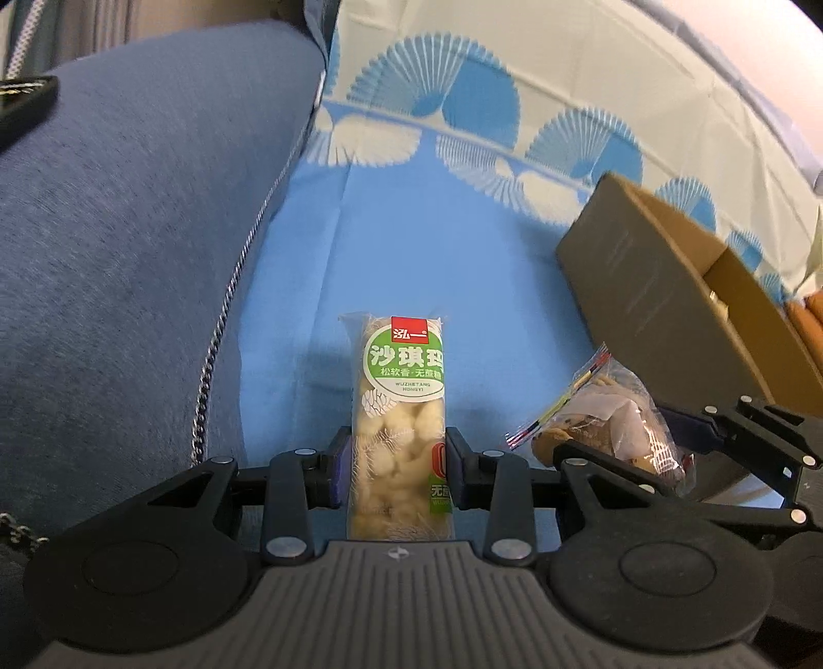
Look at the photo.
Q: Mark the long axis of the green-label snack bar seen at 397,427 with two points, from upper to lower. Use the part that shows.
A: 399,312 and 395,542
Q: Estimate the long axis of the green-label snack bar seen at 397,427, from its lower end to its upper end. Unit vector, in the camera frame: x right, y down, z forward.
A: [0.00, -0.87, 0.49]
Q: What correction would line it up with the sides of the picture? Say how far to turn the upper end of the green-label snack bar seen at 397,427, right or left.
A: turn it 1 deg left
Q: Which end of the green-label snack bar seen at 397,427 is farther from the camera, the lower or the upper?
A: upper
